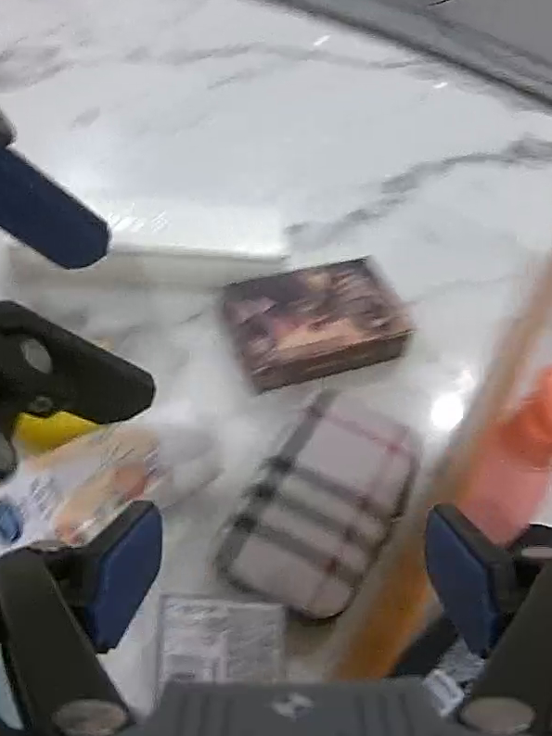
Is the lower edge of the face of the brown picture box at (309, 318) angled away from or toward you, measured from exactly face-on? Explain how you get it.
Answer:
Normal (right, down, forward): [0.12, -0.59, -0.80]
Result: Toward.
